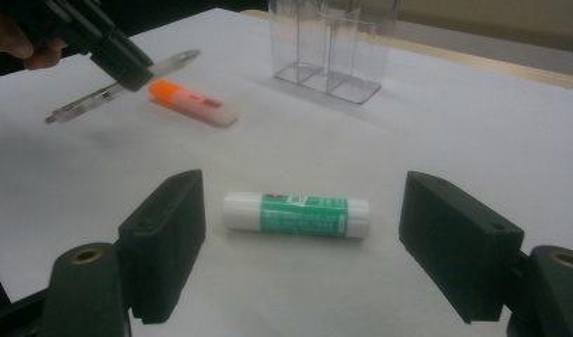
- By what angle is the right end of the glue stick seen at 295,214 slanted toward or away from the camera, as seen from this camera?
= 2 degrees toward
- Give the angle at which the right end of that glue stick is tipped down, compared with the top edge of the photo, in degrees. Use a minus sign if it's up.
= 6
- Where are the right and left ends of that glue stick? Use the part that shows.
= 370,223 and 224,206
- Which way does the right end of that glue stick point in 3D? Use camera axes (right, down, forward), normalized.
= [0.99, 0.10, -0.08]
